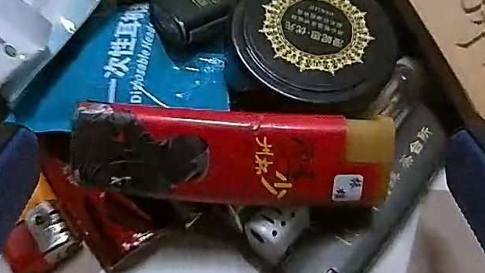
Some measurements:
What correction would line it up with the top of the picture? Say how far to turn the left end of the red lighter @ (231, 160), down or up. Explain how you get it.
Ends: left (70, 143); right (393, 164)
Result: turn it down by 4°
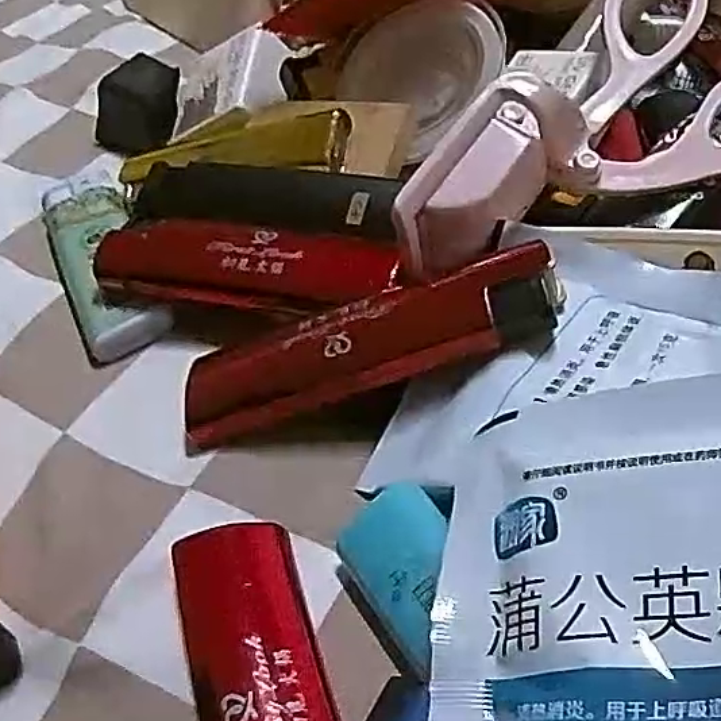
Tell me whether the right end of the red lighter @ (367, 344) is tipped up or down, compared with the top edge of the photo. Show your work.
Ends: right (558, 282); left (179, 414)
Result: up
